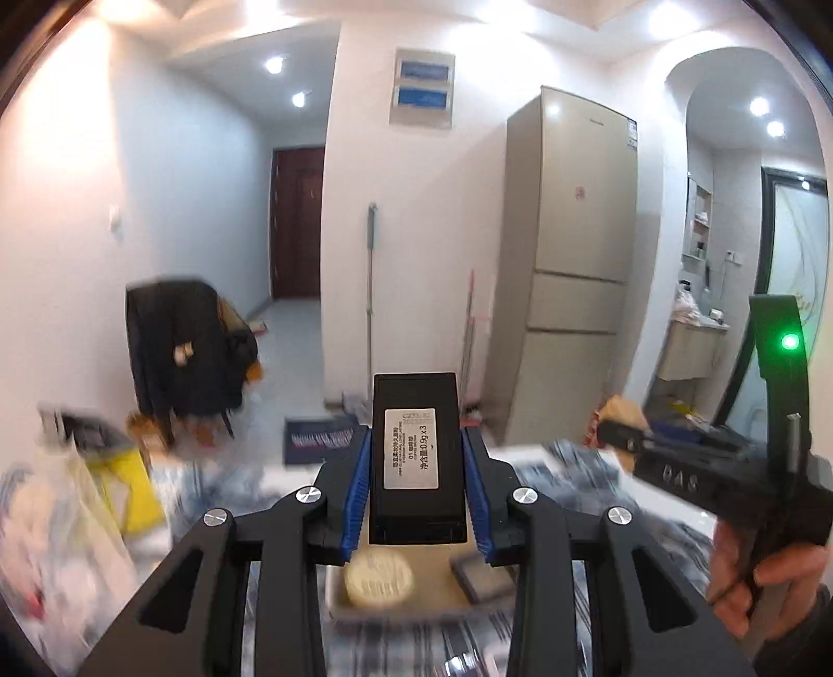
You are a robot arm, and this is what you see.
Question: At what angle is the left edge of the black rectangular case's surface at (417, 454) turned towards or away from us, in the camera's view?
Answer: 3 degrees away from us

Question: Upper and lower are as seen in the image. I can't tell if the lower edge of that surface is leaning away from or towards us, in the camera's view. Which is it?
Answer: Towards us

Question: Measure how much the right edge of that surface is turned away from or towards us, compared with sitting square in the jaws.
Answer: 4 degrees towards us

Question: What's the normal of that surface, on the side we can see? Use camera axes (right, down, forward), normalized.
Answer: [-0.05, -0.66, -0.75]

